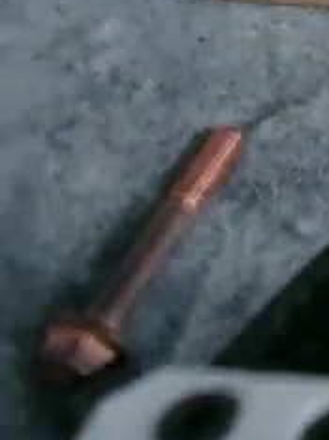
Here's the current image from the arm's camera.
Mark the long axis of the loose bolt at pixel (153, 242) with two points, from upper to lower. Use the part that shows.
(236, 123) and (62, 377)
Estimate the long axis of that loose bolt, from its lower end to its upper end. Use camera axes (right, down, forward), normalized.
(0.43, -0.70, 0.57)
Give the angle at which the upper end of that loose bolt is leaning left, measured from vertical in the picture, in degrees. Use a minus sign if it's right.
-34
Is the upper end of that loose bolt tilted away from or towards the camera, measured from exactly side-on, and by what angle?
34 deg away.
